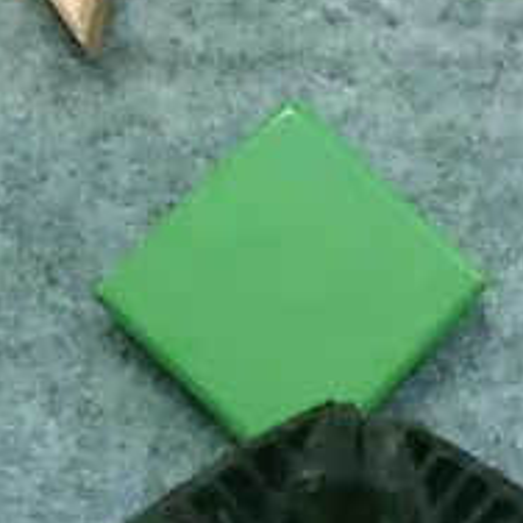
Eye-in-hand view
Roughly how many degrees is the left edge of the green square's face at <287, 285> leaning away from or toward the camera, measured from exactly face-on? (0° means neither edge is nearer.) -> 5° away
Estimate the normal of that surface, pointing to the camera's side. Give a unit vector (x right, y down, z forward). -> [-0.11, -0.13, -0.99]
